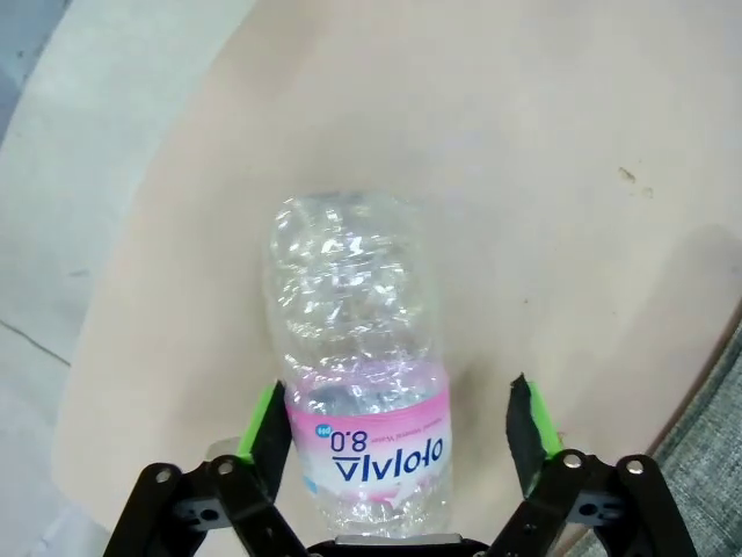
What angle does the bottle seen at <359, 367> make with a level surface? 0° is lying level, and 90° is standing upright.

13 deg

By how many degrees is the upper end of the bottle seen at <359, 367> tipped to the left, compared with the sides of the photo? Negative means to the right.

12

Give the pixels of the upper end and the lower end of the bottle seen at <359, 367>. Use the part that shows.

<322, 192> and <399, 542>

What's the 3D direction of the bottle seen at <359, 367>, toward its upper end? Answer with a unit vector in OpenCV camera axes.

x=-0.21, y=-0.98, z=0.06

